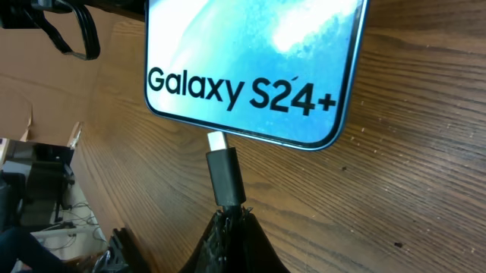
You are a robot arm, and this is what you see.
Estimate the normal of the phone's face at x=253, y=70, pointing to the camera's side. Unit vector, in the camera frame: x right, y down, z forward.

[-0.46, 0.13, -0.88]

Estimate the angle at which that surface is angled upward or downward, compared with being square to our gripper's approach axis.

up by 16 degrees

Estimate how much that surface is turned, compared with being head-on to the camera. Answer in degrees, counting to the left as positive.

25

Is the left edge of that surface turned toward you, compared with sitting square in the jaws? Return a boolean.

false

